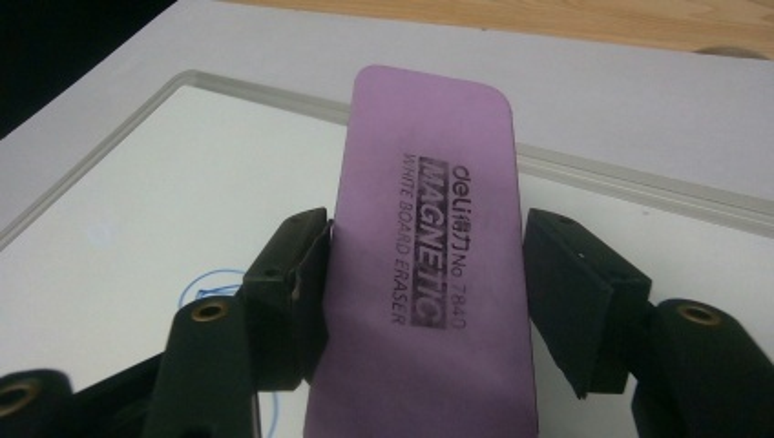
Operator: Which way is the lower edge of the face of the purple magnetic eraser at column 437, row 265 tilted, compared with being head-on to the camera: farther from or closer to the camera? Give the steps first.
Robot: Normal (right, down, forward): [0.04, -0.38, -0.92]
Result: Closer
